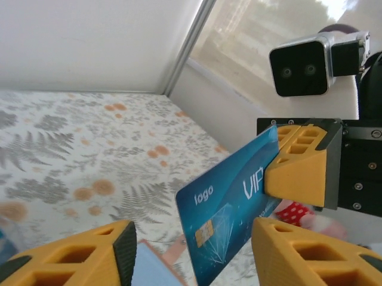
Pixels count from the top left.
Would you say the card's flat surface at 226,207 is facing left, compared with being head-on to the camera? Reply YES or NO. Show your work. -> Normal (right, down, forward): [0.70, 0.07, -0.71]
Result: NO
